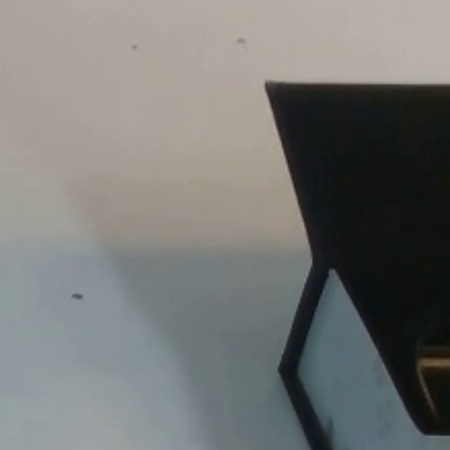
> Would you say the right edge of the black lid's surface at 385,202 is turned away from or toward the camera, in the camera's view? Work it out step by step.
Normal (right, down, forward): (0.24, -0.68, -0.69)
Result: Away from the camera
